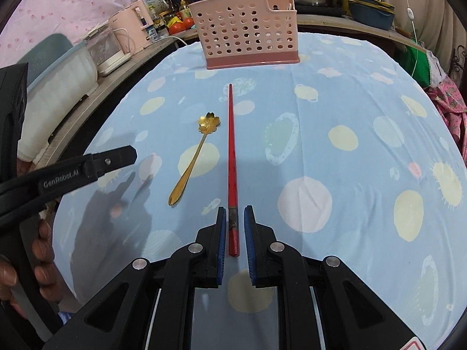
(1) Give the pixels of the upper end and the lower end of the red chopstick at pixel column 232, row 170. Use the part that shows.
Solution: column 230, row 84 and column 233, row 256
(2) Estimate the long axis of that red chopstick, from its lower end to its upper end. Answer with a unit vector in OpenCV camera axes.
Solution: (-0.02, -0.83, 0.56)
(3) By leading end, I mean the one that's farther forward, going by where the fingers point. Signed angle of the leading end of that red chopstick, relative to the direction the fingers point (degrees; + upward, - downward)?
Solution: 39
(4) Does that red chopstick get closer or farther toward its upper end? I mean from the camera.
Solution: Farther
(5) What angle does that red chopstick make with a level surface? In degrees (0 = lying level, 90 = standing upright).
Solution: 1°
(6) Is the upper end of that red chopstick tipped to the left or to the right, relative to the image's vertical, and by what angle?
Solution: Left by 1°
